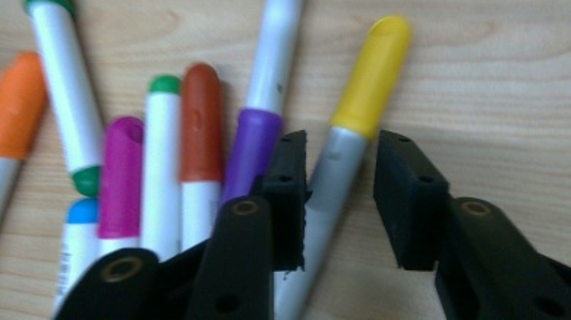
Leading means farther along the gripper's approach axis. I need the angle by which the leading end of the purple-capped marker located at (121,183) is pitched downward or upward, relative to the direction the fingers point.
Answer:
62° up
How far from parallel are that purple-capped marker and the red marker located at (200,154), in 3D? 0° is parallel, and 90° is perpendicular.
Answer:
1°
